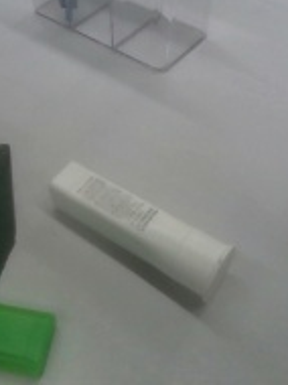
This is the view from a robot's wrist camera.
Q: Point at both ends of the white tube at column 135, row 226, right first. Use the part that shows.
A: column 221, row 275 and column 54, row 178
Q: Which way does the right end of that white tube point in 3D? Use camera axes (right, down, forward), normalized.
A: (0.82, 0.44, -0.37)
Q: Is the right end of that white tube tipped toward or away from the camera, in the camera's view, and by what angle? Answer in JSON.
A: {"direction": "toward", "degrees": 21}
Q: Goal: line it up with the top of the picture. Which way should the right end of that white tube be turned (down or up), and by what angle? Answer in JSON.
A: {"turn": "up", "degrees": 30}
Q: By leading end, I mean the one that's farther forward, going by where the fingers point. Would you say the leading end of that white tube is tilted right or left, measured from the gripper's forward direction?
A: Left
